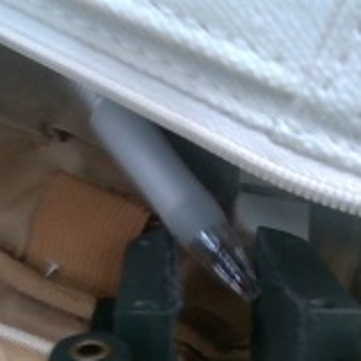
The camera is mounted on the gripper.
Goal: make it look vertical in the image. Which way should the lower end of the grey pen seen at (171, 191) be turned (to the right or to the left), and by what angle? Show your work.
Ends: lower (256, 294); upper (83, 83)
Result: turn it to the left by 39°

